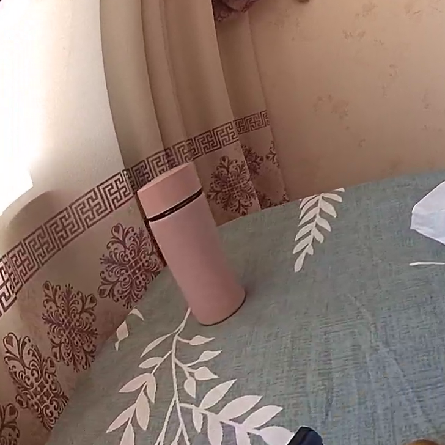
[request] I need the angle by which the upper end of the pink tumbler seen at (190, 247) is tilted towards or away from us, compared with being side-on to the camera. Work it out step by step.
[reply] Ends: upper (165, 173); lower (223, 320)
Axis, lower to upper (right, down, forward): (-0.35, -0.90, -0.25)
Result: 17° towards us
